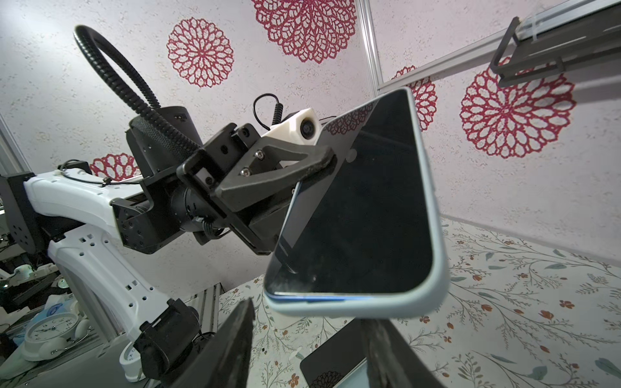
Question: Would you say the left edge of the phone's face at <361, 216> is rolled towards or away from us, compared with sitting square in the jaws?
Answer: Away from us.

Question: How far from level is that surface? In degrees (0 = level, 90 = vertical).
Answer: 26 degrees.

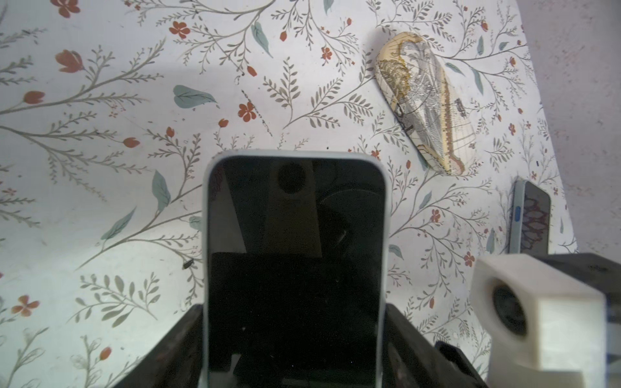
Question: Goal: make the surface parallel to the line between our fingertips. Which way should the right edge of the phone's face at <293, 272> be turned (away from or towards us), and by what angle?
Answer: Turn it towards us by 1 degree.

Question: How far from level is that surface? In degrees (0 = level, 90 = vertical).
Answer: 19 degrees.

